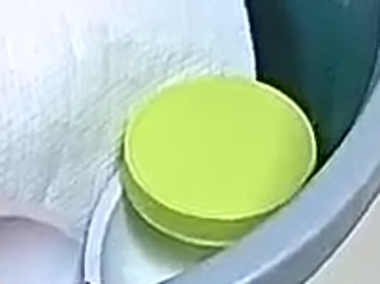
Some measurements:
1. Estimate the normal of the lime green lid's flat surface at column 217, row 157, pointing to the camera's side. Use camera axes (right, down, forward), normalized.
x=0.00, y=-0.61, z=-0.79
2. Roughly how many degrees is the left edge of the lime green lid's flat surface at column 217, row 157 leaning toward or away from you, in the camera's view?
2° toward me
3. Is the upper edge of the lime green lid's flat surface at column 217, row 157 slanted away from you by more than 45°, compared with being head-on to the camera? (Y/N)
N
